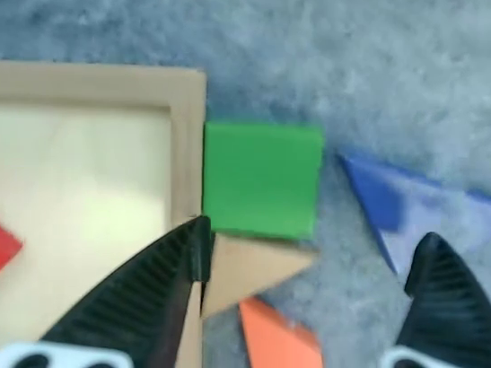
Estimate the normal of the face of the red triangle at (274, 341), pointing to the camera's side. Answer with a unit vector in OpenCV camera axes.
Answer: (-0.05, 0.29, -0.96)
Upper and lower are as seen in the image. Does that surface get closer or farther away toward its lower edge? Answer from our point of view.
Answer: Farther away
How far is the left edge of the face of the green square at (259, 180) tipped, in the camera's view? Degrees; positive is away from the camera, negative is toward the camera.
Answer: 1
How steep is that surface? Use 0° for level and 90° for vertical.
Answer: 2 degrees
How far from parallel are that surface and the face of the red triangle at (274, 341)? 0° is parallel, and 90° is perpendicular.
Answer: 3 degrees
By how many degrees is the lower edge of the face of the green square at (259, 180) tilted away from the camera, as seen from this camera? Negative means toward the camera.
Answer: 20
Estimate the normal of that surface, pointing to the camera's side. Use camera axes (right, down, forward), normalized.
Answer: (-0.05, 0.34, -0.94)
